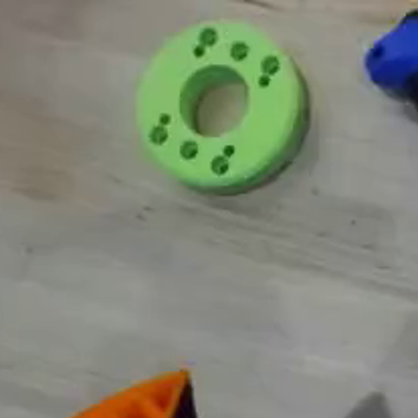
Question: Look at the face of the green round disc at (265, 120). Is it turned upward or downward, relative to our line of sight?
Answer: up

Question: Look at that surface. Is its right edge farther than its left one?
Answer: no

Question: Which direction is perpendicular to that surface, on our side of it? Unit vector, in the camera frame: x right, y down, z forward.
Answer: (-0.35, -0.25, -0.90)

